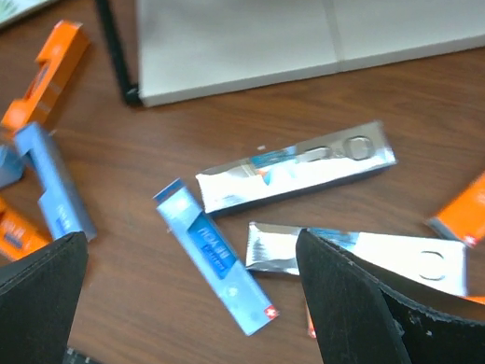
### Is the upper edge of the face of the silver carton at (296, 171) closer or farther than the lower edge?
farther

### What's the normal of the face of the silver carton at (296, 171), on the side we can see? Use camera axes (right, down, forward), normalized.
(-0.09, -0.22, -0.97)

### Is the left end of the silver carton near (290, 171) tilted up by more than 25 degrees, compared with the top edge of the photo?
no

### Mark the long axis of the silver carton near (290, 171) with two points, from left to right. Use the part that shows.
(201, 197) and (390, 141)

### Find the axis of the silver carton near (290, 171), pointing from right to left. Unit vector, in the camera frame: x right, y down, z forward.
(-0.96, 0.29, 0.02)

